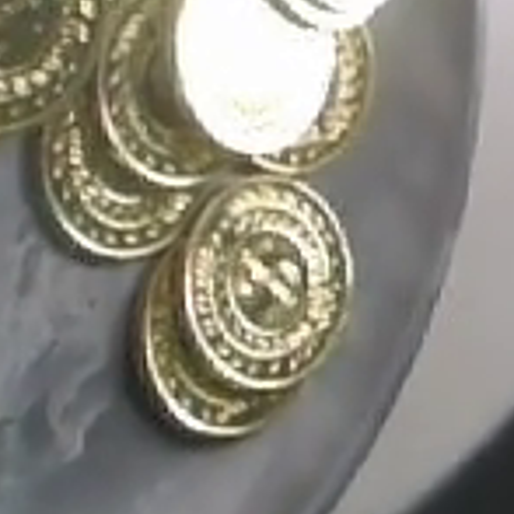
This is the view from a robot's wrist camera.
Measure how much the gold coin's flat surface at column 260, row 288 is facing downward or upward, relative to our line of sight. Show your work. Normal (right, down, forward): [0.64, -0.07, -0.77]
Result: 5 degrees up
